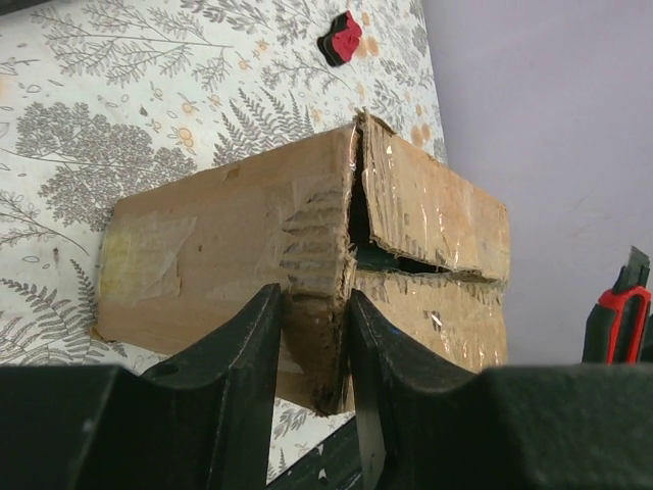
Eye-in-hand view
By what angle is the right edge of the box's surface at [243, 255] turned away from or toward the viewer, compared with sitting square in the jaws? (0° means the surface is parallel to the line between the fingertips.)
42 deg toward
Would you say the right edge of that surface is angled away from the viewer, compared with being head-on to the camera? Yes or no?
No
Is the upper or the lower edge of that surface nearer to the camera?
Lower
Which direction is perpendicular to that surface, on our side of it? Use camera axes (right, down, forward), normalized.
x=-0.66, y=-0.17, z=-0.73
